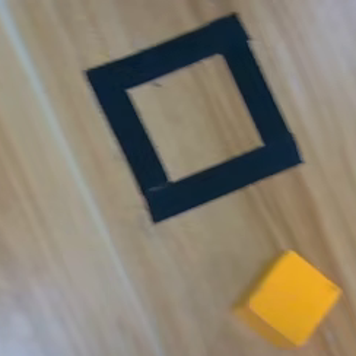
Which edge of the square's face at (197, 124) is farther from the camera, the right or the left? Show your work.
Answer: Normal (right, down, forward): [0.12, -0.32, -0.94]
Result: right
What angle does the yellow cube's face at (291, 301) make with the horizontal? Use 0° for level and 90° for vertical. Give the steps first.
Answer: Normal (right, down, forward): [0.10, -0.32, -0.94]
Up: [0.12, -0.32, -0.94]
Result: 2°
